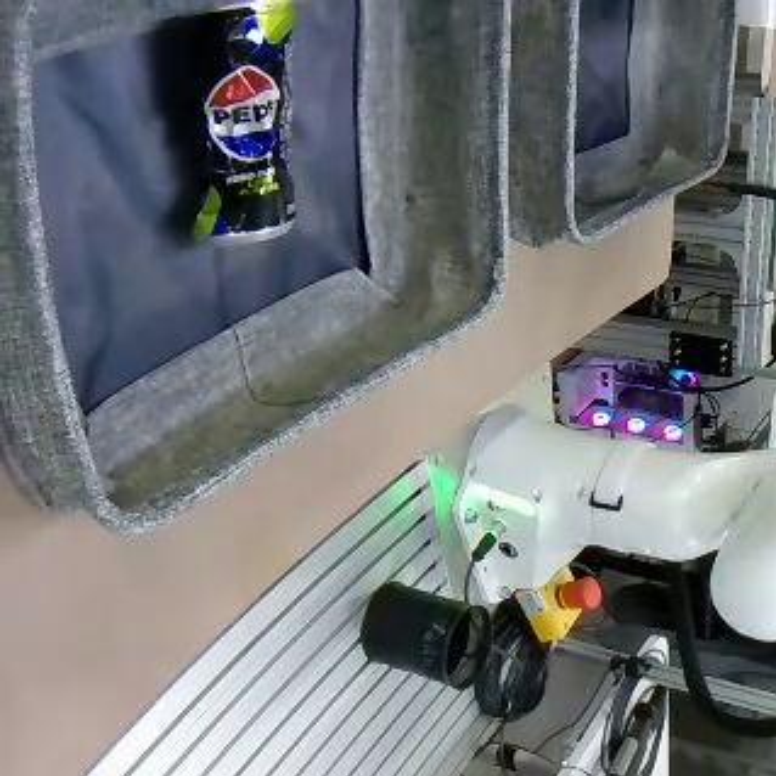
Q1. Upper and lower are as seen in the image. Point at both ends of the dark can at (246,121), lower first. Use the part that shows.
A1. (250,241) and (250,2)

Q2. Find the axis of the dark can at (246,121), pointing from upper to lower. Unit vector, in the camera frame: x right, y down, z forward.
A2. (0.07, 0.90, 0.43)

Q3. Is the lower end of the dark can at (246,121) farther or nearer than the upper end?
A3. Farther

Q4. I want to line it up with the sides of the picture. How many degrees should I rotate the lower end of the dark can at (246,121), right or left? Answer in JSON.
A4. {"turn": "none", "degrees": 0}

